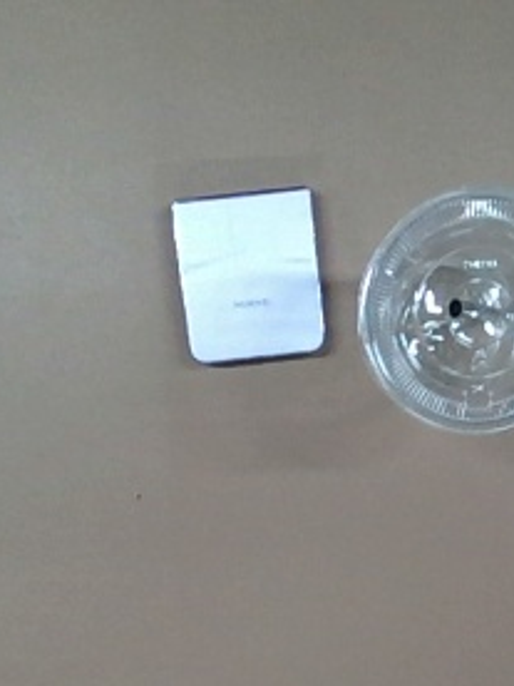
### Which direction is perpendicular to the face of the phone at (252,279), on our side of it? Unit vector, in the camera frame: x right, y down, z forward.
x=-0.08, y=-0.02, z=-1.00

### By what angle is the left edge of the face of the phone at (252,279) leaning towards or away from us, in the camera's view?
away by 5°

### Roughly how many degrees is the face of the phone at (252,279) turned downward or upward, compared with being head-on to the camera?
up by 5°

